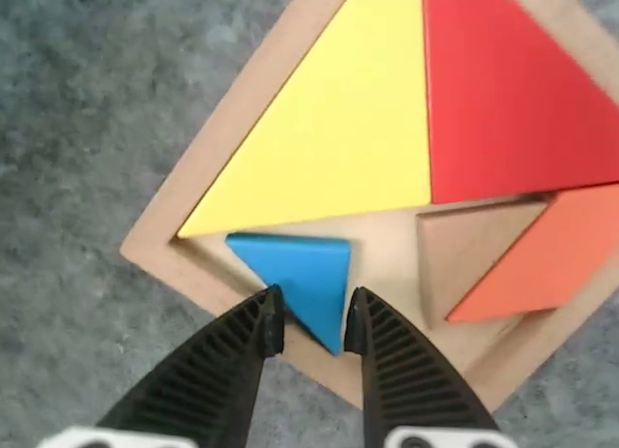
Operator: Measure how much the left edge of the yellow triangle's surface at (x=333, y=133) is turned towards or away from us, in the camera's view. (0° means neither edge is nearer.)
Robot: Towards us by 4°
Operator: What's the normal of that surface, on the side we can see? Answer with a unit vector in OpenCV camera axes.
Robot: [0.01, 0.24, -0.97]
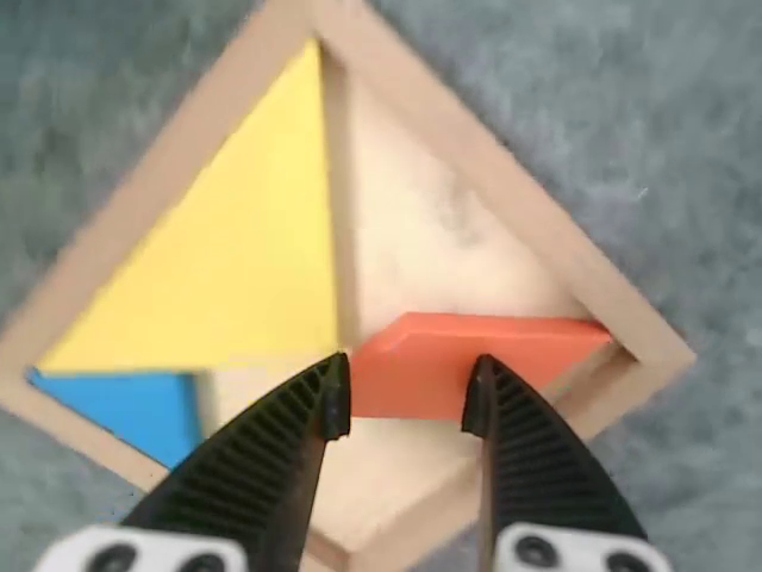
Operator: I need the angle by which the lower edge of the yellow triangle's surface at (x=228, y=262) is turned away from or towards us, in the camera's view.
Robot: Away from us by 24°
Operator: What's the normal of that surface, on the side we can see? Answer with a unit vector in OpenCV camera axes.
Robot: [-0.01, 0.43, -0.90]
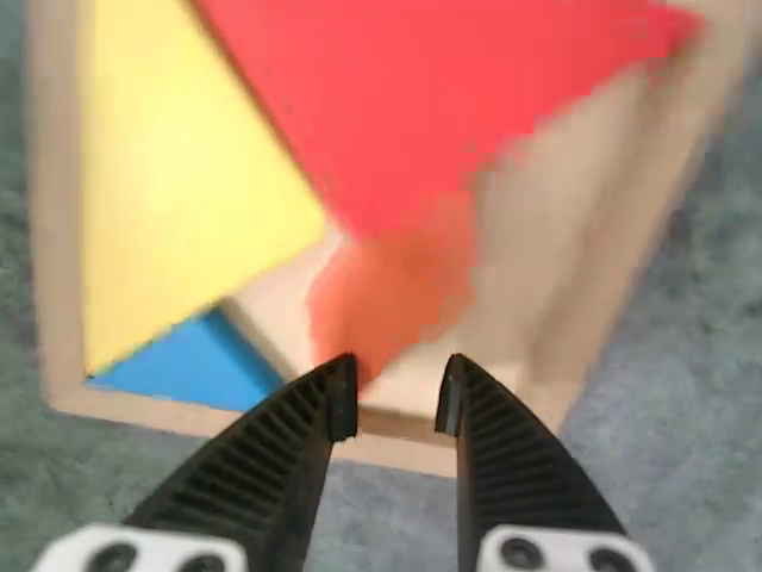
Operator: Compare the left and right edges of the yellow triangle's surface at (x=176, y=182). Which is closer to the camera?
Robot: The right edge
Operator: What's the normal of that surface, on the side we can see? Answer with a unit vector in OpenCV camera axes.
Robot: [-0.11, 0.40, -0.91]
